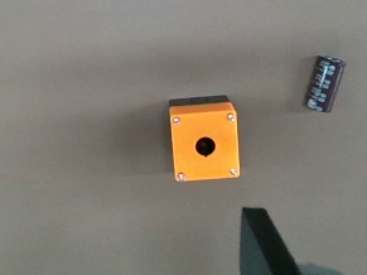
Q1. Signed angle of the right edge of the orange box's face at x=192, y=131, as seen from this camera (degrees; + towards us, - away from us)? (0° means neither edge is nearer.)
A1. -4

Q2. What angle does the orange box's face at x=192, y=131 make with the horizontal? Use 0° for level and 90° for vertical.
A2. 1°

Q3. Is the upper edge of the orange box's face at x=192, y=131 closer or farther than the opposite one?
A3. Closer

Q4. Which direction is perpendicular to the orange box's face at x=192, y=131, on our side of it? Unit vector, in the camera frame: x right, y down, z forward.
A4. [0.05, 0.34, -0.94]

